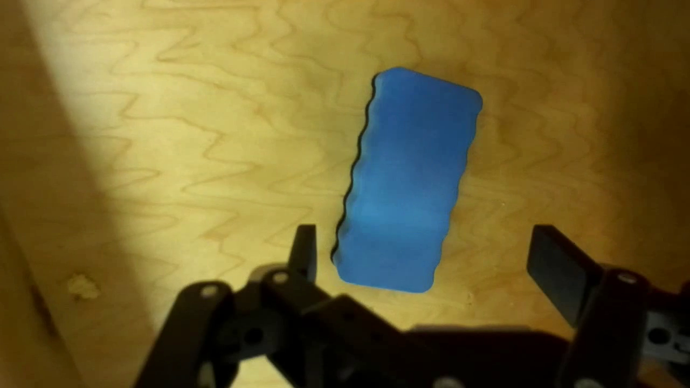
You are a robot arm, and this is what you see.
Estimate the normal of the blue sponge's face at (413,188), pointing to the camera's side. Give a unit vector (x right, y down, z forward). (0.19, 0.17, -0.97)
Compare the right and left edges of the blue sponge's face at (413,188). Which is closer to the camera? Left
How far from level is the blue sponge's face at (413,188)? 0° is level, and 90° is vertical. 2°
